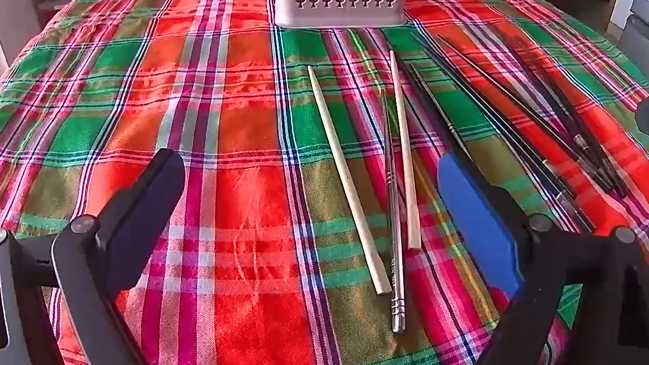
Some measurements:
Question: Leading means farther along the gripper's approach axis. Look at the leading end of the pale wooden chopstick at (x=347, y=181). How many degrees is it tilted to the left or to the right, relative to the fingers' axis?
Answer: 11° to the left

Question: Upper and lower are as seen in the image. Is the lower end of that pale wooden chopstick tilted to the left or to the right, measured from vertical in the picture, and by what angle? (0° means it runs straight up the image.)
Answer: 18° to the right

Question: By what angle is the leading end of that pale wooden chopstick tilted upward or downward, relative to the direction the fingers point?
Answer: 17° upward

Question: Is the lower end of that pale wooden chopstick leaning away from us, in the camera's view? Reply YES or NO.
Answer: NO

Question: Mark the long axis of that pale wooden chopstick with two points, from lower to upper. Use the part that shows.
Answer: (x=384, y=293) and (x=309, y=66)

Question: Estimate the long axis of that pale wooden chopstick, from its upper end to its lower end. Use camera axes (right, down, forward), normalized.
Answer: x=0.21, y=0.78, z=-0.58

